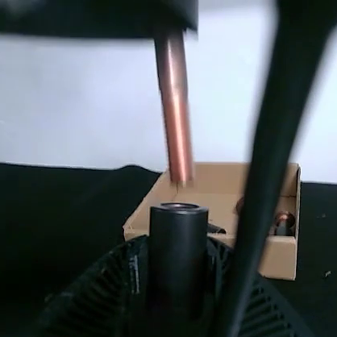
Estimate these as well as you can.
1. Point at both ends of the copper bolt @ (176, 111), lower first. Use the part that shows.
(182, 185) and (169, 29)
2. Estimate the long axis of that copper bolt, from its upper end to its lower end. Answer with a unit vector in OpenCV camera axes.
[0.08, 1.00, 0.03]
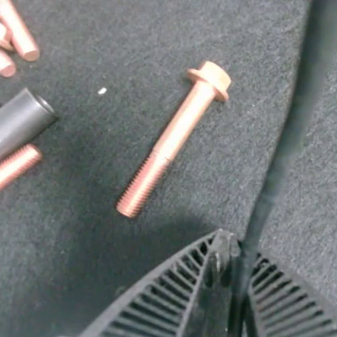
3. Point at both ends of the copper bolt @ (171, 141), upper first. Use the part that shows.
(219, 67) and (122, 214)
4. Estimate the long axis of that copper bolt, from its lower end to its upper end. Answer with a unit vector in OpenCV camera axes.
[0.54, -0.84, 0.02]
